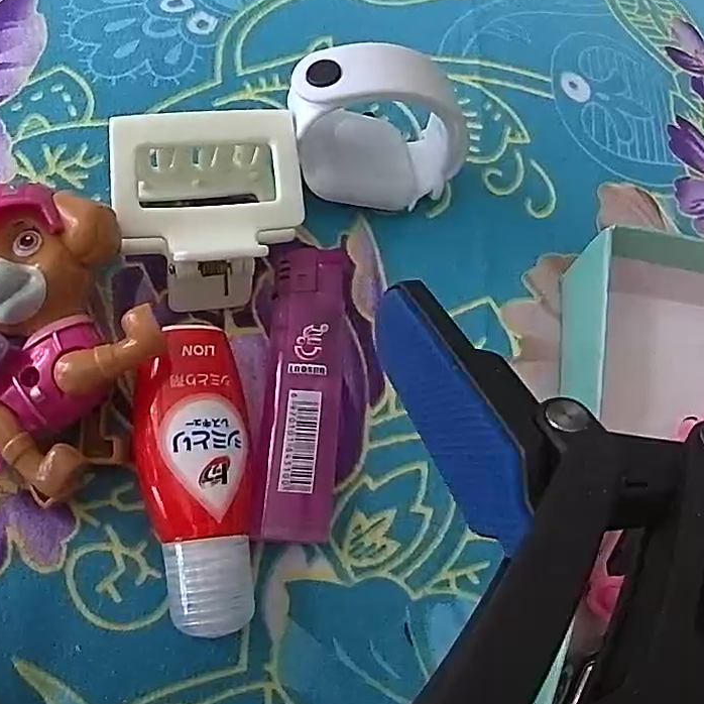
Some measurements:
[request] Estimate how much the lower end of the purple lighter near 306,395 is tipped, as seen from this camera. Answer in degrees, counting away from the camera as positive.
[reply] -16
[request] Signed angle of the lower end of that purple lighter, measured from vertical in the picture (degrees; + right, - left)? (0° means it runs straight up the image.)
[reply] -4
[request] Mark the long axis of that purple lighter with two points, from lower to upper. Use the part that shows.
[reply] 292,542 and 311,246
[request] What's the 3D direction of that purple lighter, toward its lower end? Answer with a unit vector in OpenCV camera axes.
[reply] x=0.01, y=0.94, z=-0.33
